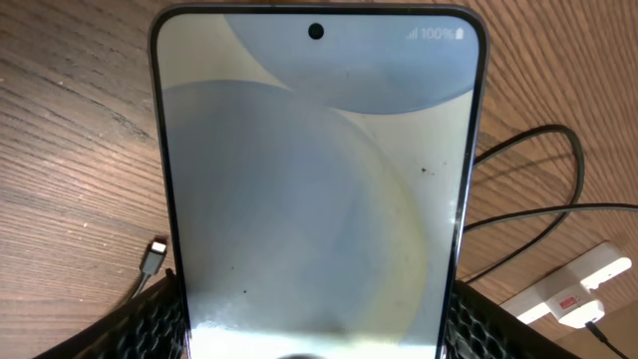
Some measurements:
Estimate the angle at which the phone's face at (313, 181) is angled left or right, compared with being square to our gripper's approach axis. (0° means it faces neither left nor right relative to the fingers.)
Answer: Left by 1°
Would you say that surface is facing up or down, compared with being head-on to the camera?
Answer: Down
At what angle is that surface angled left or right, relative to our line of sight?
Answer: Left by 2°
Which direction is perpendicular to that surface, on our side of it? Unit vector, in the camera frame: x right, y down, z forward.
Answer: (-0.02, 0.32, -0.95)
